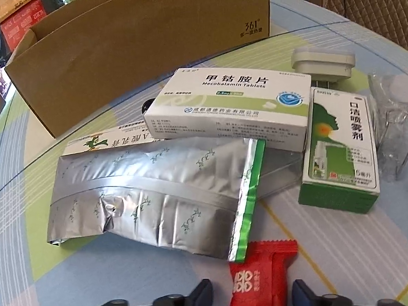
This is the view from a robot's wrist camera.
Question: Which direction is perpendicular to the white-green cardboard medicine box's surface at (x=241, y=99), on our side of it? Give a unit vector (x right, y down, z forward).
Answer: [-0.19, -0.67, -0.72]

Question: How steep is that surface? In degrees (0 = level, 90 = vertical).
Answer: 2 degrees

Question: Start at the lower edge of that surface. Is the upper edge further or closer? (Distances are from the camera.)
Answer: Further

